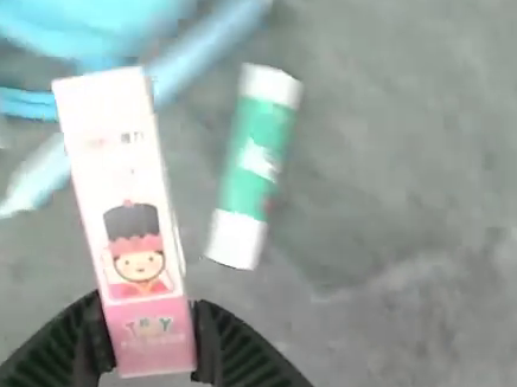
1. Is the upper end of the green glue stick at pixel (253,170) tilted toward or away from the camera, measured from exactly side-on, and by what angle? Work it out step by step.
Ends: upper (277,68); lower (230,267)
Axis, lower to upper (right, down, forward): (0.23, -0.97, -0.06)
Result: 1° toward the camera
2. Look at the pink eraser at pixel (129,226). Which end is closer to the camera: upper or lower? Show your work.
Ends: upper (94,73); lower (163,377)
Axis, lower to upper (right, down, forward): (-0.13, -0.95, -0.29)
Result: the upper end
